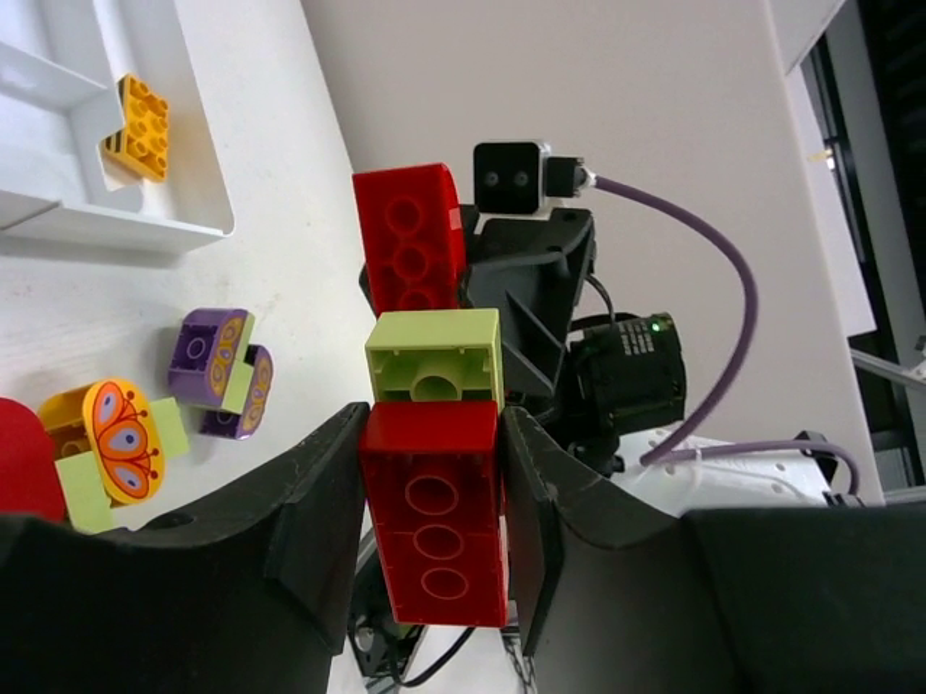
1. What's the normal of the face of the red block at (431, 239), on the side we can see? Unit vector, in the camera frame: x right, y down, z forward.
x=-0.15, y=0.32, z=-0.93
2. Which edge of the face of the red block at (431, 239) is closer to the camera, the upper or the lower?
upper
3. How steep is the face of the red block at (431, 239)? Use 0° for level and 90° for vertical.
89 degrees
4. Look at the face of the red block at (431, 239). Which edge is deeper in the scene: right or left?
left
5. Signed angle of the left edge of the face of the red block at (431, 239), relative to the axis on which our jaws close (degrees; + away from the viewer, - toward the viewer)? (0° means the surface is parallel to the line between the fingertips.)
8
